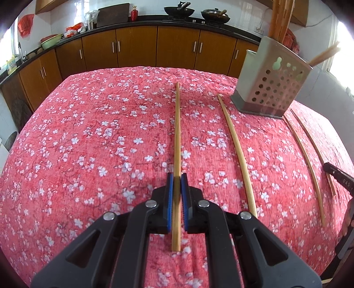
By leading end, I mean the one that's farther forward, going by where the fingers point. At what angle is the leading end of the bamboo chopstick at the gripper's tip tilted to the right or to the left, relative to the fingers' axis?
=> To the right by 1°.
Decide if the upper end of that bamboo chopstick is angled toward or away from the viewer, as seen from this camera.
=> Away from the viewer.
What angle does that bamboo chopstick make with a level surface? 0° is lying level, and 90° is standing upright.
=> 1°.
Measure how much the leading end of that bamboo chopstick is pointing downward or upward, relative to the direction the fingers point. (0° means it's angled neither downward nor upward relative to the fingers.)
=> Upward by 36°.
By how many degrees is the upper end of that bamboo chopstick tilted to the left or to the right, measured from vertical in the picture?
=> To the right by 1°.
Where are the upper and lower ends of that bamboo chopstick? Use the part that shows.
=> (x=178, y=82) and (x=176, y=251)
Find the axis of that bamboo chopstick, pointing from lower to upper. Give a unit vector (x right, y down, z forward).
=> (0.01, -0.78, 0.63)
